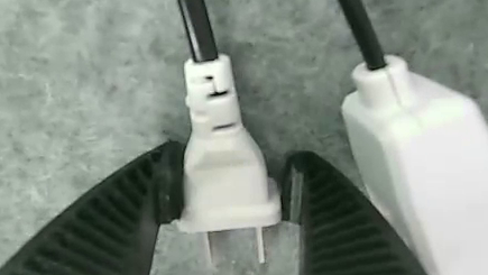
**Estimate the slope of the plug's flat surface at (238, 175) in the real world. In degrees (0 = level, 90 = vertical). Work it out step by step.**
Normal (right, down, forward): x=-0.04, y=0.40, z=-0.92
Up: x=0.03, y=0.40, z=-0.92
Result: 4 deg

